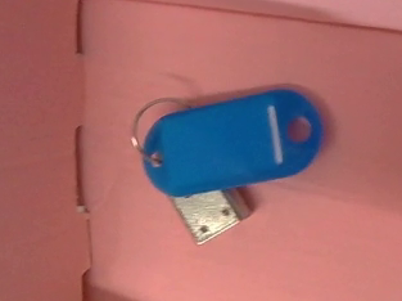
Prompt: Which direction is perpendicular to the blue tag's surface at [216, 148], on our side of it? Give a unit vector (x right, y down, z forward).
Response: (-0.44, 0.00, -0.90)

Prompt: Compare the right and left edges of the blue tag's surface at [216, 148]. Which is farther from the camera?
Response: left

